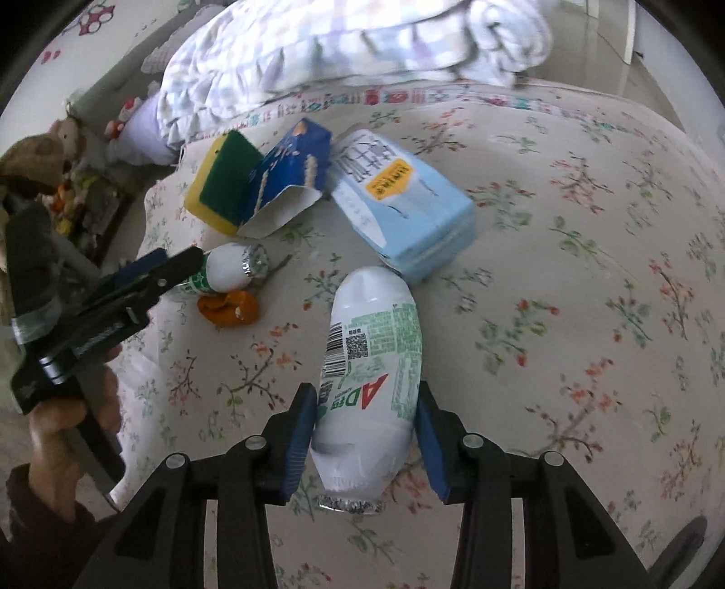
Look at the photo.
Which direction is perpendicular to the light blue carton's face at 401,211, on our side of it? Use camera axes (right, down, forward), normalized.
x=-0.50, y=-0.28, z=-0.82
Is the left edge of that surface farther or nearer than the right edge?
Farther.
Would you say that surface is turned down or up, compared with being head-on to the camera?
Up.
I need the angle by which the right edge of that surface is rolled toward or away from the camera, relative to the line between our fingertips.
29° toward the camera.
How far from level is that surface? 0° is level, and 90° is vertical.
12°.
